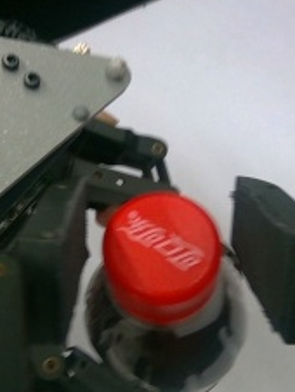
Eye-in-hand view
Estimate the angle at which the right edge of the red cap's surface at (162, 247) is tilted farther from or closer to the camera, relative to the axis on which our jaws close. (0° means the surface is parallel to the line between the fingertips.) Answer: closer to the camera by 3°
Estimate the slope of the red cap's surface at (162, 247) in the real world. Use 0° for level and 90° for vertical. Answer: 7°
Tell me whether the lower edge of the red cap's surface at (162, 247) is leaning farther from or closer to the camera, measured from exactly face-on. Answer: closer to the camera
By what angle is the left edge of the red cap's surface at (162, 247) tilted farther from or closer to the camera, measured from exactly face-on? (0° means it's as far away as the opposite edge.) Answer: closer to the camera by 2°
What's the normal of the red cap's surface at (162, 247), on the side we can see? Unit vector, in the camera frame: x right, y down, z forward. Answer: (-0.01, -0.54, -0.84)
